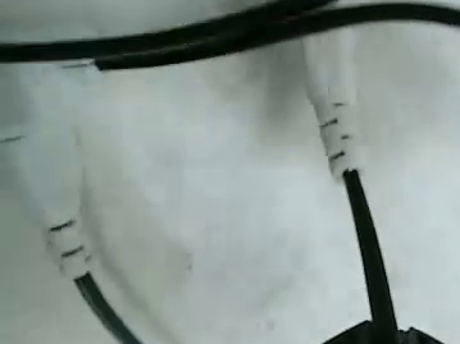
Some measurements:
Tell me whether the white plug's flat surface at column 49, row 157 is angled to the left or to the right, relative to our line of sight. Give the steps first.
Normal (right, down, forward): x=-0.28, y=0.30, z=-0.91
Result: Left.
